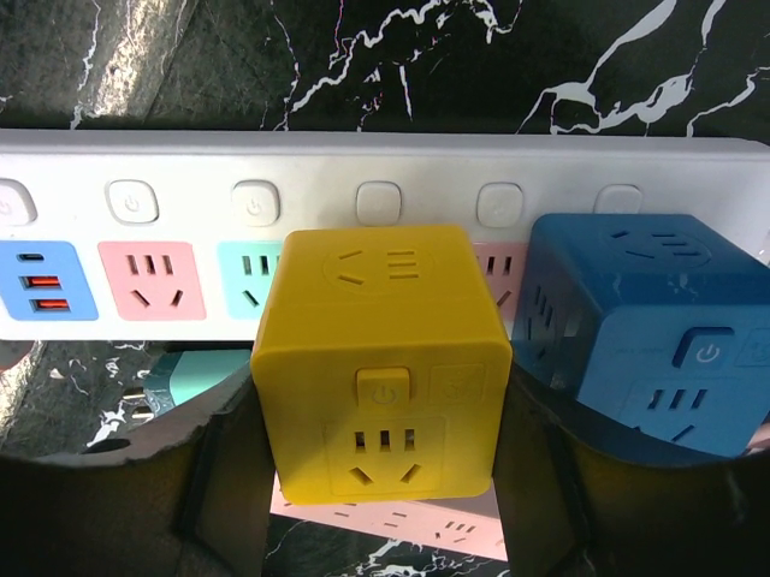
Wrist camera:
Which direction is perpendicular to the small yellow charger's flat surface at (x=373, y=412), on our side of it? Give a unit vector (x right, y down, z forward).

(0.05, 0.47, -0.88)

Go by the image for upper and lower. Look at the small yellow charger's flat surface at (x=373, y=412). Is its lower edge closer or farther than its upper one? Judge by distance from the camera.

Farther

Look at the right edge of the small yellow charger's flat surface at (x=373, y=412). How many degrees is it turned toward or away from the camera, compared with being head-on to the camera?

Away by 2 deg

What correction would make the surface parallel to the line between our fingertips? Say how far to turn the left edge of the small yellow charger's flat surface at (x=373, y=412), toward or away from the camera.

Turn it away from the camera by 3 deg

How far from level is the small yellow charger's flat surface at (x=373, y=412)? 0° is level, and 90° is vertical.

2 deg

